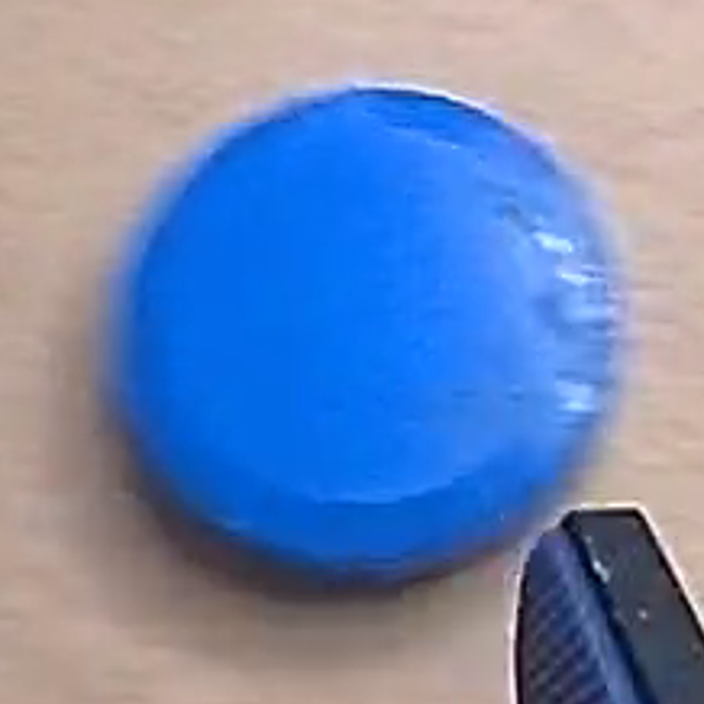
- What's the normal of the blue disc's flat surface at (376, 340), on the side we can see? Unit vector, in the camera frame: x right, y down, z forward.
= [-0.07, -0.29, -0.95]
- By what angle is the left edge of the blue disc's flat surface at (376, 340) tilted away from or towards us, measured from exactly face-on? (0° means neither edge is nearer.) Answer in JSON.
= {"direction": "away", "degrees": 4}
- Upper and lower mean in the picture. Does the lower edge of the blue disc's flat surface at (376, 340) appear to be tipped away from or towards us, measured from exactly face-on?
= Towards
